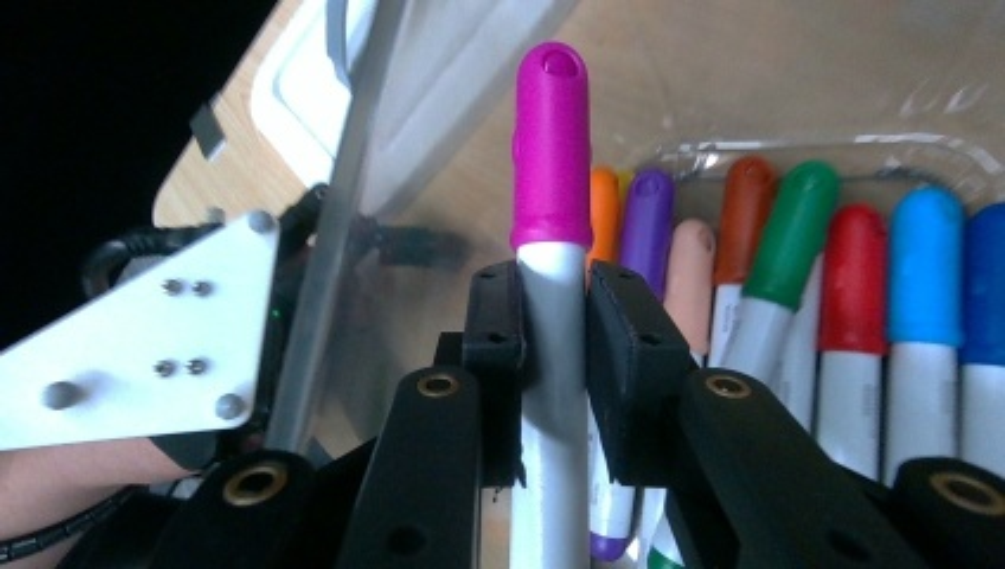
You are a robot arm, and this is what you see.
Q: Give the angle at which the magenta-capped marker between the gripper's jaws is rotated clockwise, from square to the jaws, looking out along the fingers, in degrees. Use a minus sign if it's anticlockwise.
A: 1
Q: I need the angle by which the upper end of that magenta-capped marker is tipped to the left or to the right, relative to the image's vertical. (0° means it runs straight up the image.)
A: 0 degrees
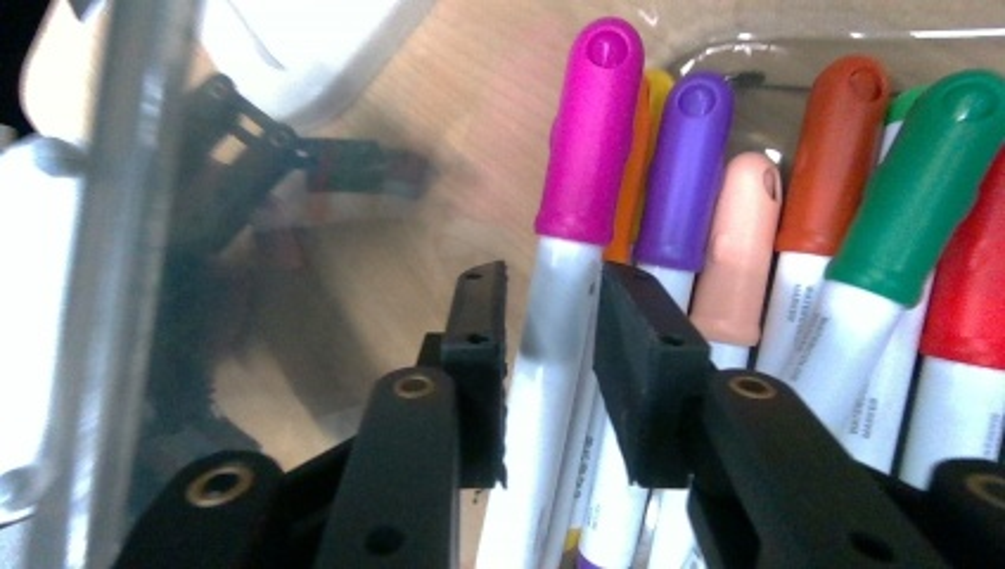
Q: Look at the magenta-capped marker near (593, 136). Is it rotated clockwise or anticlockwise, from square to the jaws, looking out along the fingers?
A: clockwise
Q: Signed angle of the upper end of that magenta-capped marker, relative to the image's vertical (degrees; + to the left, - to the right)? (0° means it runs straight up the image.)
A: -9
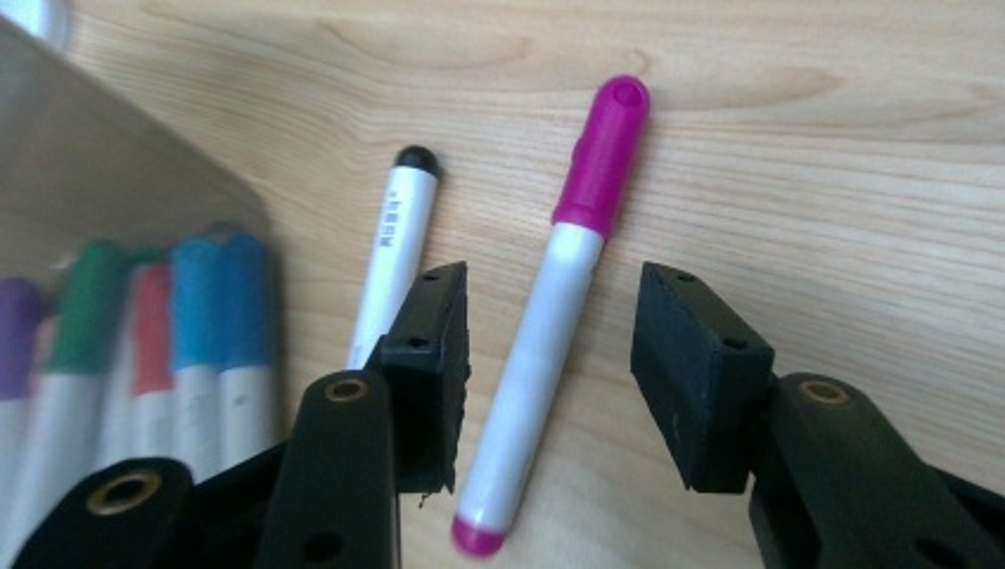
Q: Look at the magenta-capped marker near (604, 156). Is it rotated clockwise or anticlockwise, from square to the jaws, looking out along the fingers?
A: clockwise
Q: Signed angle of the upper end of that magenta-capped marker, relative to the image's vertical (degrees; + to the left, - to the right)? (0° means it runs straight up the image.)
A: -19
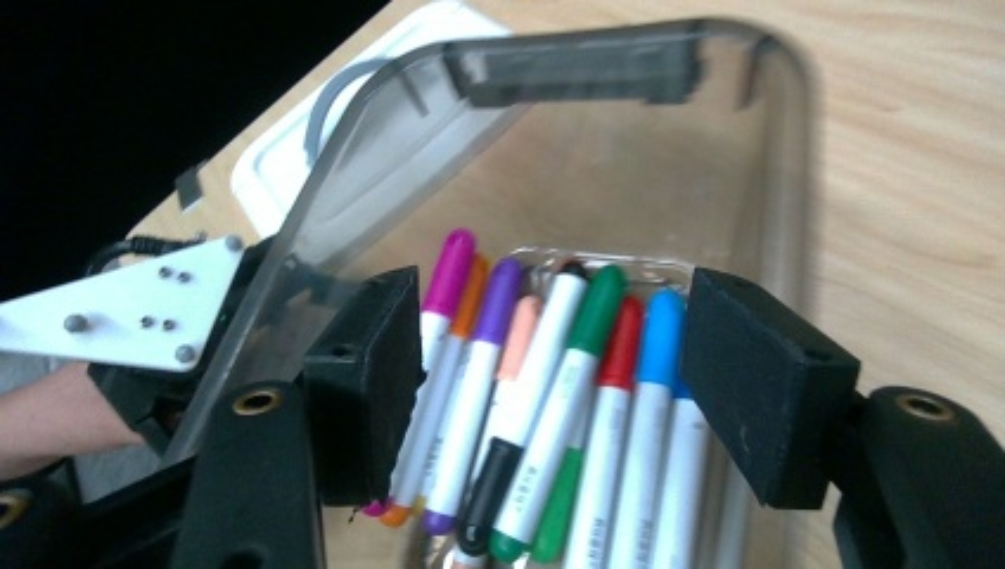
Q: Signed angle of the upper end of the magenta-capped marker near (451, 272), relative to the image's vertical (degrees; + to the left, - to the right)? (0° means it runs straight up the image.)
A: -19
